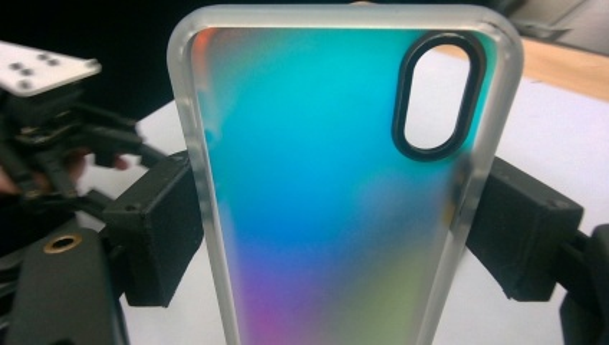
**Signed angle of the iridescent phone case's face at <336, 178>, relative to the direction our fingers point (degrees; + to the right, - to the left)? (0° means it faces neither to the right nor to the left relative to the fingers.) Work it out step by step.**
Normal (right, down, forward): [-0.02, 0.44, -0.90]
Fingers: [-0.01, -0.29, 0.96]
Result: -2

